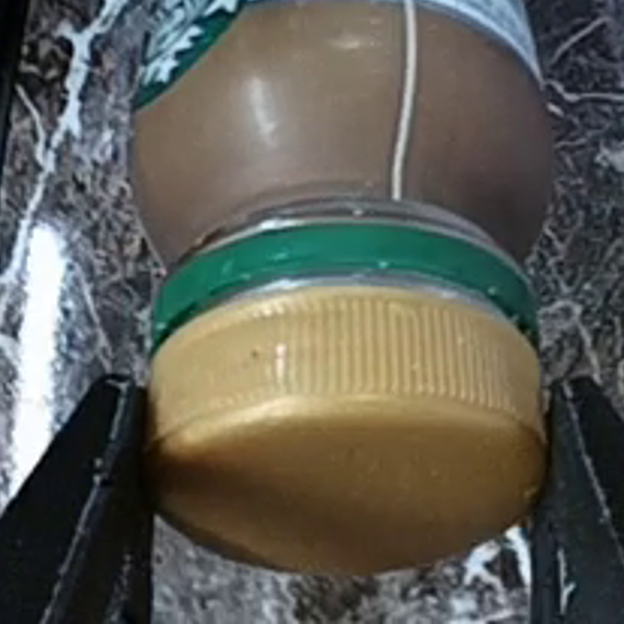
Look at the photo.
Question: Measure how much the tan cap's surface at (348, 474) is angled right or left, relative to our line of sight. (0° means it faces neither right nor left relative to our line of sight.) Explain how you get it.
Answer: Normal (right, down, forward): x=0.02, y=0.70, z=-0.72
Result: 5 degrees right.

